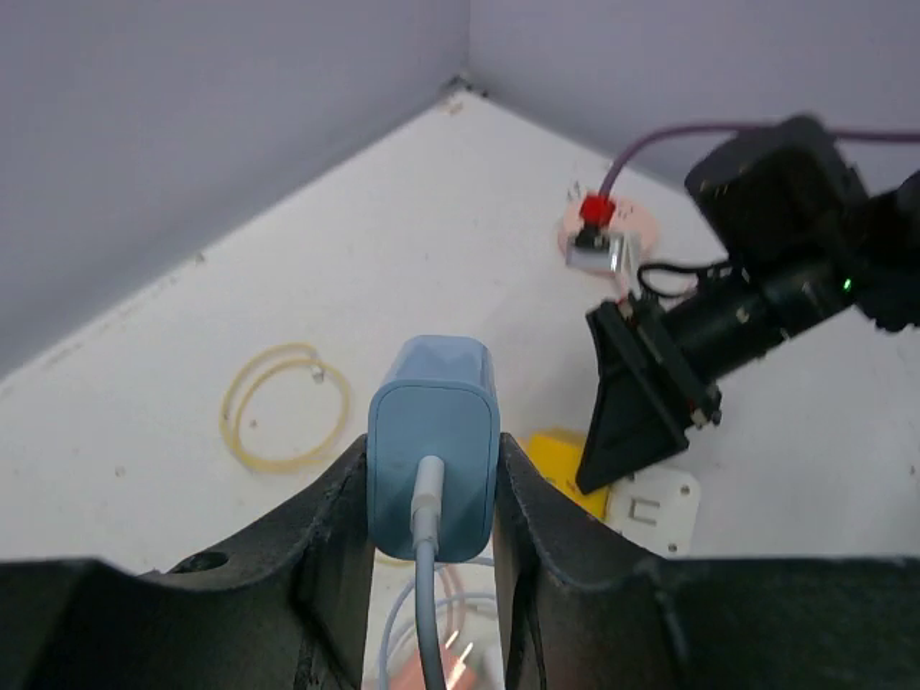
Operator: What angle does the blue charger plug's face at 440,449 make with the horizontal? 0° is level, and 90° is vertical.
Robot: 45 degrees.
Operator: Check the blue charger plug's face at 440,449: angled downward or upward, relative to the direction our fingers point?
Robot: Upward.
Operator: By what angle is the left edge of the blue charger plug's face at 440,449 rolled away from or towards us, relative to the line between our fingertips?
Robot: Away from us by 3 degrees.
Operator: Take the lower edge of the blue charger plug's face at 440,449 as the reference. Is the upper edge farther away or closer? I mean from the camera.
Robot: Closer.
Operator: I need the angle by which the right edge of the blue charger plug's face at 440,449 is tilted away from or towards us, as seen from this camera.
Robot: Towards us by 6 degrees.
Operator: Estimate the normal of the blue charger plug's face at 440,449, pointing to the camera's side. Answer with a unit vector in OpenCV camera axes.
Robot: [-0.06, 0.15, -0.99]
